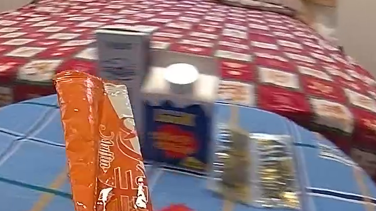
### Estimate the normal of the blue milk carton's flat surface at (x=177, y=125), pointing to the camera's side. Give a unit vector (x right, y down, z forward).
[-0.12, 0.34, -0.93]

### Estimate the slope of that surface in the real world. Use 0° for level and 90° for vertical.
88°

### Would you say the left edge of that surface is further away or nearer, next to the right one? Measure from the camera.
further away

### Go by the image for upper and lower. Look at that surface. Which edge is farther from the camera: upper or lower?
lower

